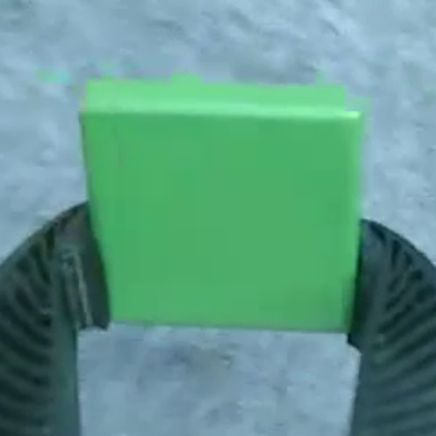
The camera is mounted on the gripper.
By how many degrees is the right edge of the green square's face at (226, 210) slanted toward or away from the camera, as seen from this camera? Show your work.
Normal (right, down, forward): [-0.11, 0.55, -0.83]
Result: 7° toward the camera
